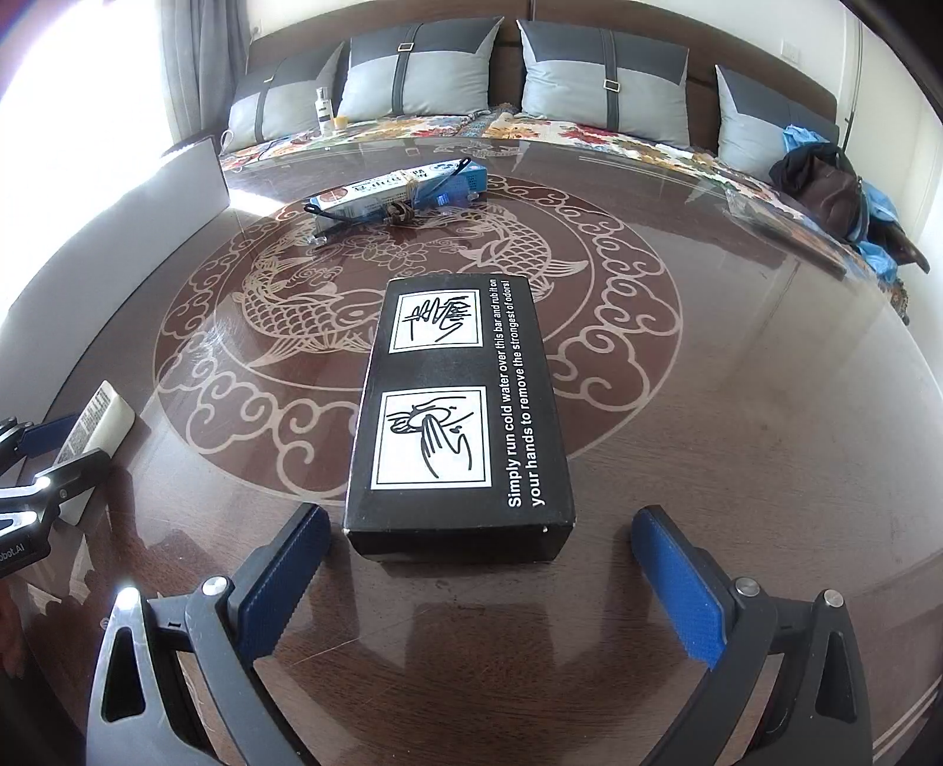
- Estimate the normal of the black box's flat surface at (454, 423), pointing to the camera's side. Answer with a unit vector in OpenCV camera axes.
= x=-0.04, y=-0.62, z=-0.78
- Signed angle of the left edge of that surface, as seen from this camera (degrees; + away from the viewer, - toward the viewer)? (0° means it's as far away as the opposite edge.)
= 5
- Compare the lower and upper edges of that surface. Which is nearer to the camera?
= the lower edge
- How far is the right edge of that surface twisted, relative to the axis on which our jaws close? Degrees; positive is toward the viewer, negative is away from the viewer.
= 2
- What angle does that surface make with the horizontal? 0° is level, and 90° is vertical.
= 1°
